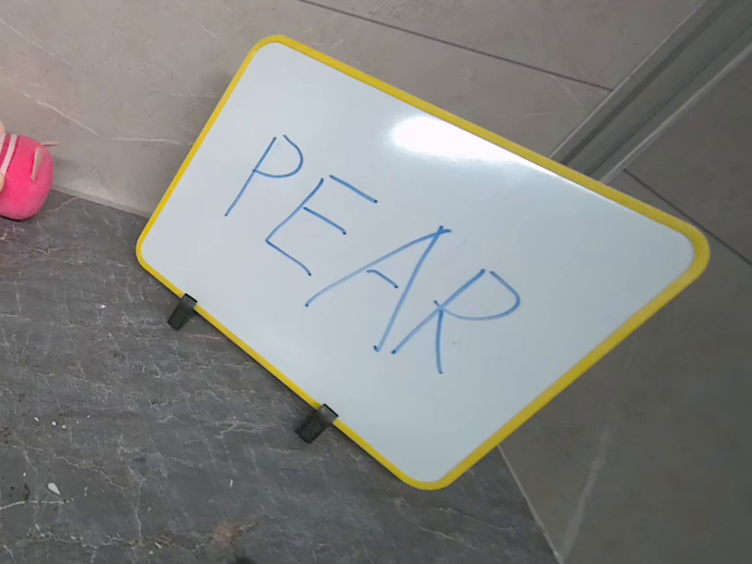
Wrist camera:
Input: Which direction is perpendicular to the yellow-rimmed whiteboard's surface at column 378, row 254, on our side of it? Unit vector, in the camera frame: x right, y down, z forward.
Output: (-0.02, 0.02, -1.00)
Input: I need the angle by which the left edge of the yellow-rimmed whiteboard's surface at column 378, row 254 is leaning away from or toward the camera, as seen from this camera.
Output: 1 deg away
